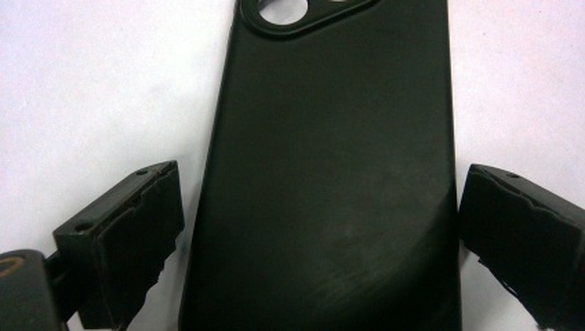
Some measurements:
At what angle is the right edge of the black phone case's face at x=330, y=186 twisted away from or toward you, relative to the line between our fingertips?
0 deg
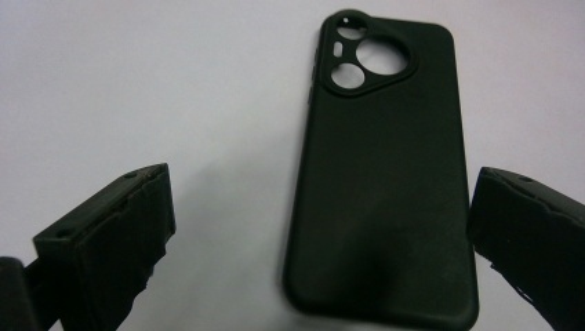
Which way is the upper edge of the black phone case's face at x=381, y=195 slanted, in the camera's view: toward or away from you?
away
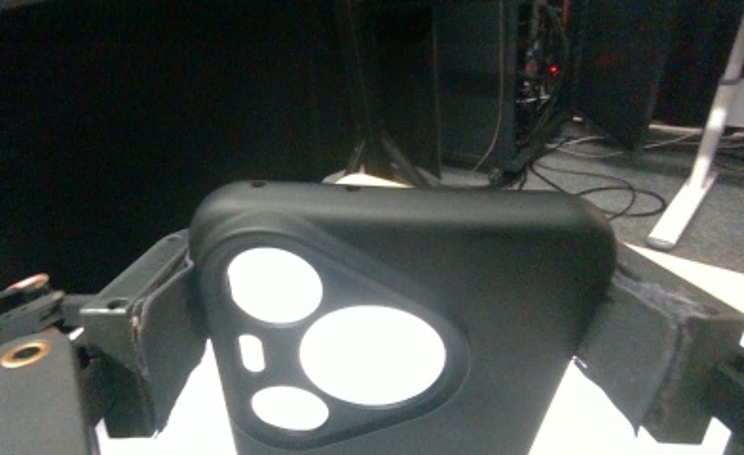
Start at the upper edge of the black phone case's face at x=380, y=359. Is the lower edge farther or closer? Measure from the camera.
farther
